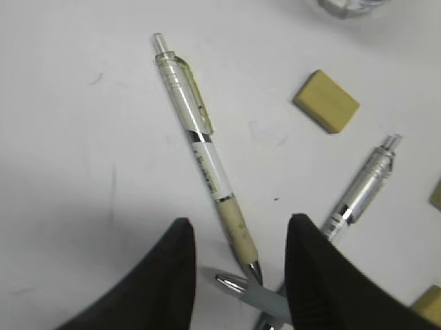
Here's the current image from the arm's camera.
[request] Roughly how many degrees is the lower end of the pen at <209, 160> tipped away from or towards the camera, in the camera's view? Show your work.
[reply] Ends: lower <256, 286>; upper <161, 31>
Axis, upper to lower (right, down, forward): [0.35, 0.94, 0.00]
Result: towards by 1 degree
